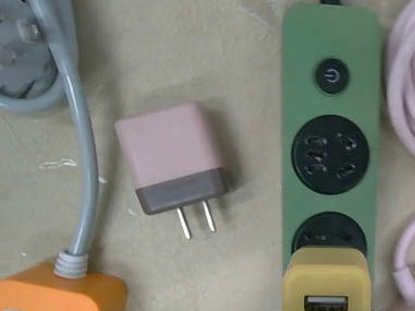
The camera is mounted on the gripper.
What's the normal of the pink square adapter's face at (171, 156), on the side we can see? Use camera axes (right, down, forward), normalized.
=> (-0.19, -0.07, -0.98)
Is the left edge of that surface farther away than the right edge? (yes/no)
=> yes
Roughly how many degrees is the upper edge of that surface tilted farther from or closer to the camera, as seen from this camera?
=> farther by 4°
